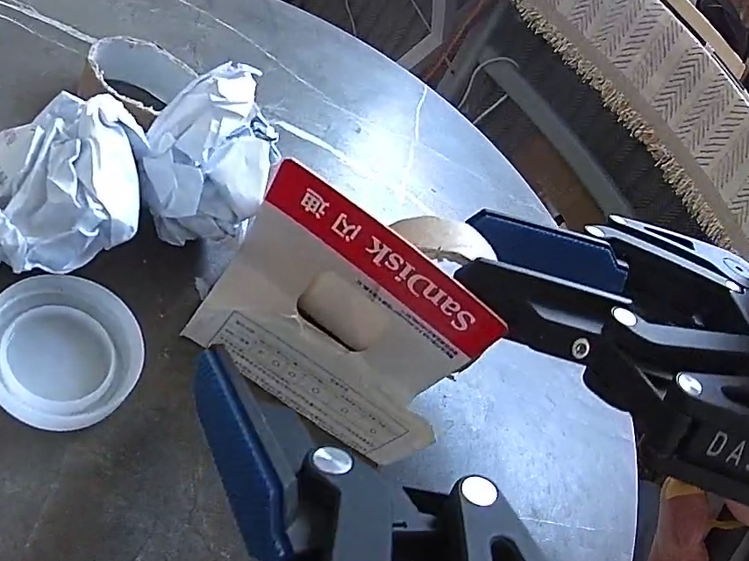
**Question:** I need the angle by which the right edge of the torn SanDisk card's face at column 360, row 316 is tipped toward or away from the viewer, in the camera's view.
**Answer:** 7° toward the viewer

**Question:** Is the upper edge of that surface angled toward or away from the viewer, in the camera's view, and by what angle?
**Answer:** 33° toward the viewer

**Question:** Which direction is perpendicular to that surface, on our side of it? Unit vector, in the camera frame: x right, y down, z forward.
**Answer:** [-0.07, 0.50, -0.87]

